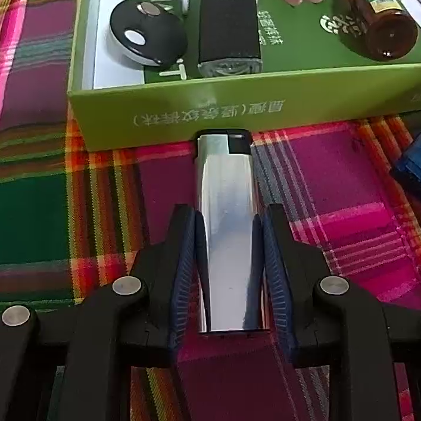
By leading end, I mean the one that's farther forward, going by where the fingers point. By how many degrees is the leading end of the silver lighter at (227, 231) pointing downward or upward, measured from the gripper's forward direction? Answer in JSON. {"direction": "up", "degrees": 38}
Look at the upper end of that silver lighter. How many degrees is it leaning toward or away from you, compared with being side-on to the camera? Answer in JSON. {"direction": "away", "degrees": 21}
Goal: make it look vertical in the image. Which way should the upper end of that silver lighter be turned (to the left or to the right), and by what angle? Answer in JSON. {"turn": "right", "degrees": 3}
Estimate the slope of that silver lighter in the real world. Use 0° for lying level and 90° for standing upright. 2 deg
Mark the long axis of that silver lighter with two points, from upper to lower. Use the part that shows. (222, 128) and (232, 333)
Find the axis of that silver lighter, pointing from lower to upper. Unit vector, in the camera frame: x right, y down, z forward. x=-0.02, y=-0.92, z=0.38
